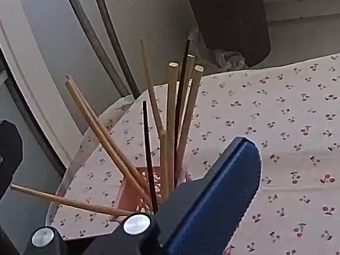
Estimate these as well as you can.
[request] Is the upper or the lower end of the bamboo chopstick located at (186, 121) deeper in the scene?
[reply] The lower end
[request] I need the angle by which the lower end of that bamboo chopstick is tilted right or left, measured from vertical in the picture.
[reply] 12° left
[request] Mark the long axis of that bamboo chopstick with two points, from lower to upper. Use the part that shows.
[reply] (176, 177) and (200, 65)
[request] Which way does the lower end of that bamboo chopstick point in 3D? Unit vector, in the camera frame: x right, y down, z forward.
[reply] (-0.17, 0.77, 0.62)
